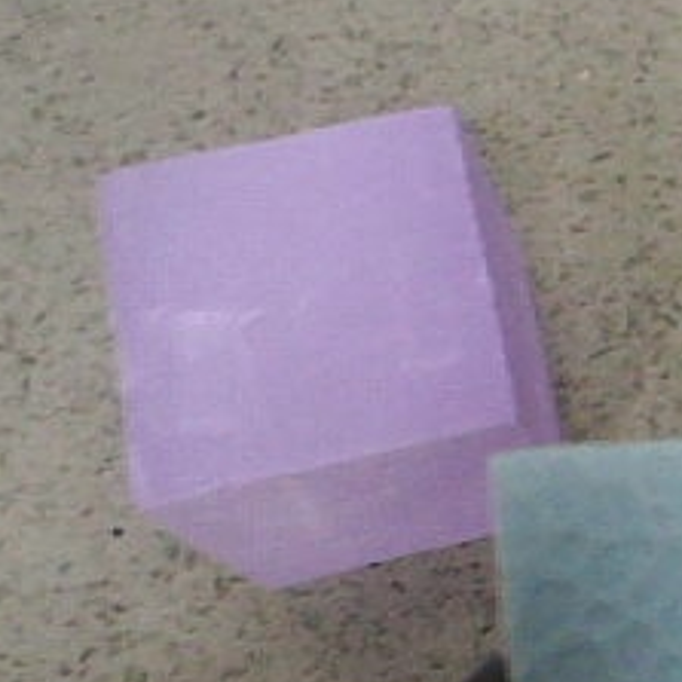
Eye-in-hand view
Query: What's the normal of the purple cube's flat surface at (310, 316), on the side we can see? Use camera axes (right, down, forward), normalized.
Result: (-0.28, -0.36, -0.89)
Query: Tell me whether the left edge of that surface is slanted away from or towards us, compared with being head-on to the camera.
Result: away
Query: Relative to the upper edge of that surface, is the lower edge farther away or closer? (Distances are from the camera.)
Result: closer
